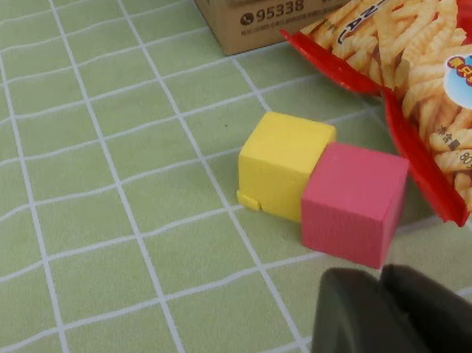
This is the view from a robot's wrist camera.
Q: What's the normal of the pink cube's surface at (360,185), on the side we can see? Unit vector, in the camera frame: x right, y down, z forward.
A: [-0.08, -0.67, -0.73]
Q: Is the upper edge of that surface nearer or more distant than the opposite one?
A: more distant
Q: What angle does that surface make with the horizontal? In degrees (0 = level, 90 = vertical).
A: 3°
